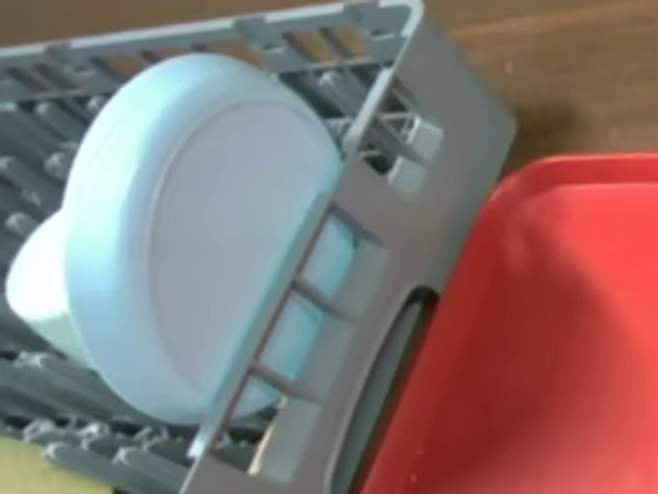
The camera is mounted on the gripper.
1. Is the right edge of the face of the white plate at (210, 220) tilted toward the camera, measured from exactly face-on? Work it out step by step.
Normal (right, down, forward): x=0.82, y=0.10, z=-0.56
Result: No.
